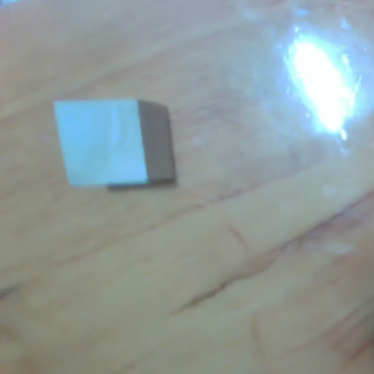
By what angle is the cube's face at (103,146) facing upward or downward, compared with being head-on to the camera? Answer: 2 degrees downward
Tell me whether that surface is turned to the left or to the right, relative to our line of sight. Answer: To the left
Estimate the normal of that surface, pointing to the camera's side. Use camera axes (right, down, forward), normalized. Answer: (-0.28, 0.09, -0.96)
